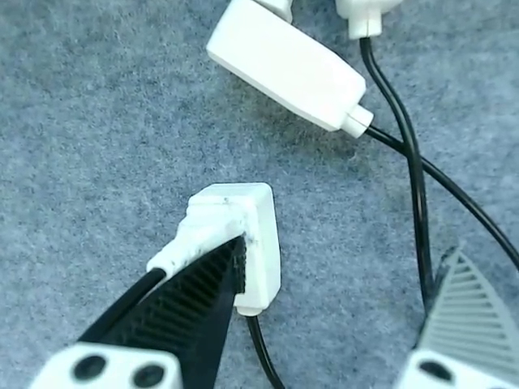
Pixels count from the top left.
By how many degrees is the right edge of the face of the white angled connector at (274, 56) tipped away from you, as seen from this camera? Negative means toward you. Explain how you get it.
Normal (right, down, forward): [-0.08, 0.14, -0.99]
Result: -3
